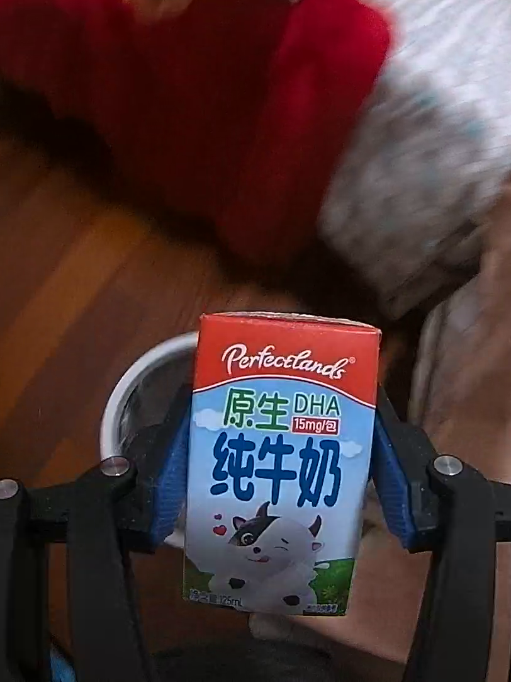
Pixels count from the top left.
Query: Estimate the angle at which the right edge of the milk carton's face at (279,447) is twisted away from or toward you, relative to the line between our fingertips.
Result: 1 degree toward
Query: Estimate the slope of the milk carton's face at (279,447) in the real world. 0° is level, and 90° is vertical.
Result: 14 degrees
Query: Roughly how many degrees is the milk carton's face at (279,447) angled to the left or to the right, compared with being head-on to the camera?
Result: 0 degrees
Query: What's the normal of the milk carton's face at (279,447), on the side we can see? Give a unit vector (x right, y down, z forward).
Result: x=-0.07, y=-0.15, z=-0.99
